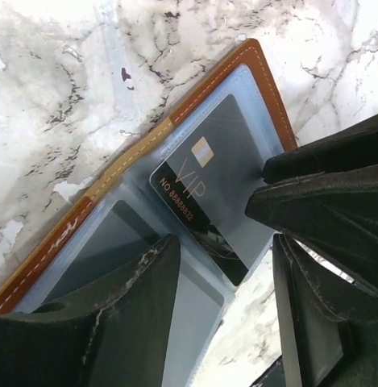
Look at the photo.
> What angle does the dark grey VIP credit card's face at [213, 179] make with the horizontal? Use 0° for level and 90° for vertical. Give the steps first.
Normal (right, down, forward): x=0.60, y=0.19, z=-0.78
Up: x=0.60, y=0.23, z=-0.77
Result: 2 deg
